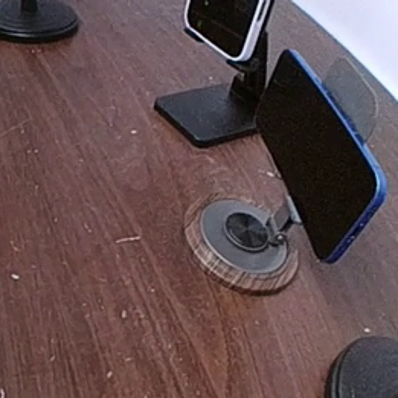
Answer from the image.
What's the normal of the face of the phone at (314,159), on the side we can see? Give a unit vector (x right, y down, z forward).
x=-0.90, y=-0.14, z=-0.41
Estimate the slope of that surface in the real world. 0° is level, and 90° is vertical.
84°
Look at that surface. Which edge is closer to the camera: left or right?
Right
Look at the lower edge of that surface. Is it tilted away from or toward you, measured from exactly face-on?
Toward
